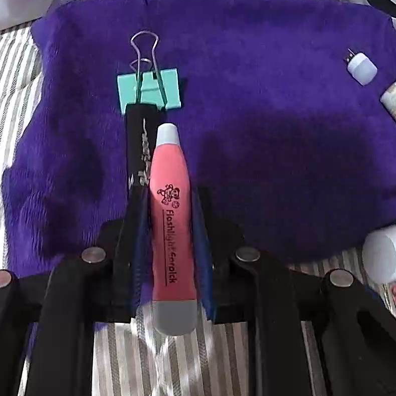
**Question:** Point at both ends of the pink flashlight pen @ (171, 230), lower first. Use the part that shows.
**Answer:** (175, 336) and (168, 123)

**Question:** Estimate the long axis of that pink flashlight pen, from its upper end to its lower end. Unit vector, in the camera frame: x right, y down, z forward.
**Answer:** (0.07, 0.97, -0.24)

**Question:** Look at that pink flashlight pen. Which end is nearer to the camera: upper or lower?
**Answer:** Lower

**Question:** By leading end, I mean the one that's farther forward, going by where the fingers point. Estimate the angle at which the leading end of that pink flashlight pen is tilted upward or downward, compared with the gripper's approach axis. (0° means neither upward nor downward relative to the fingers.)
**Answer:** 45° up

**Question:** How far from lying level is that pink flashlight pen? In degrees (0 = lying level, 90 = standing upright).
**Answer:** 6°

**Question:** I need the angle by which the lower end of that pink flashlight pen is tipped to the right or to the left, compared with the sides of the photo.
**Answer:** 2° right

